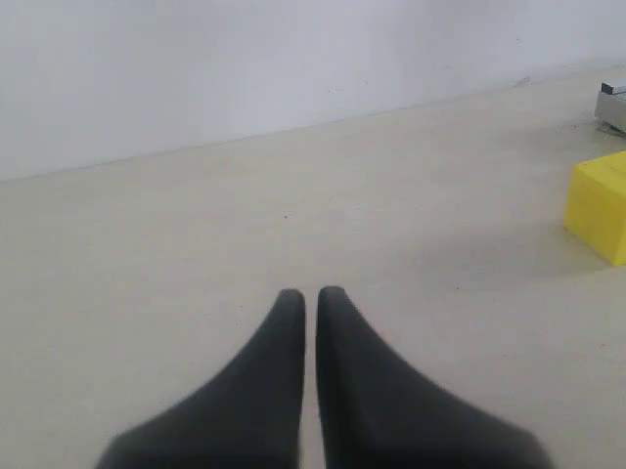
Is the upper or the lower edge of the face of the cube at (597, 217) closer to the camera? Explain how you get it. Normal (right, down, forward): [-0.96, 0.25, -0.13]
Result: upper
